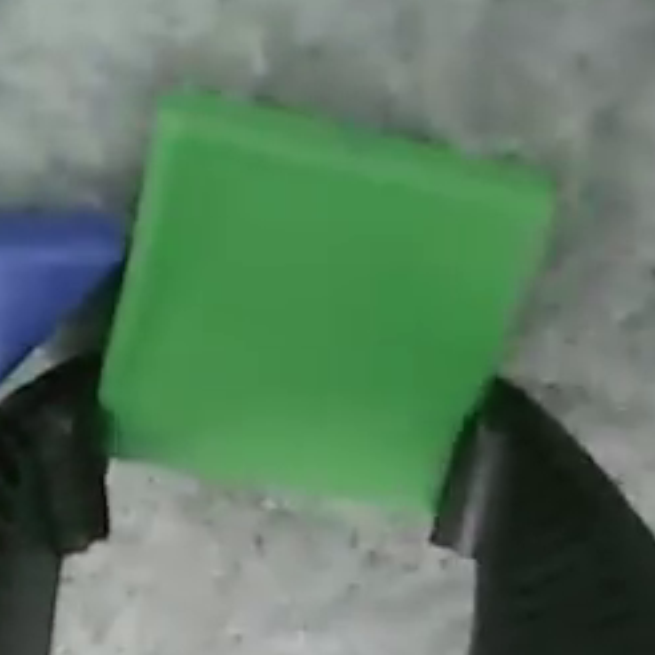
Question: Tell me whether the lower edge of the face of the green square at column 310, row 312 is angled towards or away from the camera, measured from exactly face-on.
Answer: Away.

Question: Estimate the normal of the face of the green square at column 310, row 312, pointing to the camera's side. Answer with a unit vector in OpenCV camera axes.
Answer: x=-0.01, y=0.59, z=-0.81

